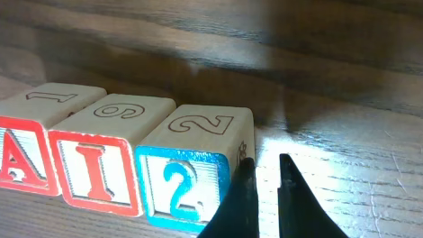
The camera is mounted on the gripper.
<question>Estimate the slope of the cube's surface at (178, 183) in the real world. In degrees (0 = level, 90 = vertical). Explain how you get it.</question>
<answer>Normal (right, down, forward): (-0.33, 0.40, -0.86)
Up: (-0.34, 0.44, -0.83)
Result: 3°</answer>
